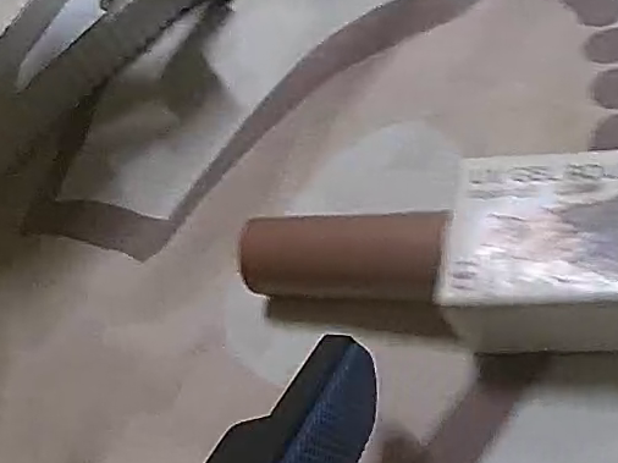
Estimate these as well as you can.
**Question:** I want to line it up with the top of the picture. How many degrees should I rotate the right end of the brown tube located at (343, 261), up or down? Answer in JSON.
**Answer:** {"turn": "down", "degrees": 1}

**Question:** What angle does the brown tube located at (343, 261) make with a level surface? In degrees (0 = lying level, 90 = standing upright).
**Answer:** 1°

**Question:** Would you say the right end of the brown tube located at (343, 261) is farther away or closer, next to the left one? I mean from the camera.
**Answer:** Closer

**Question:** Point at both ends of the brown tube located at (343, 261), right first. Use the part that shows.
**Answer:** (449, 259) and (237, 261)

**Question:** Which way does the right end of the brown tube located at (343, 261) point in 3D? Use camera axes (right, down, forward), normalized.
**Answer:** [0.85, -0.03, -0.52]

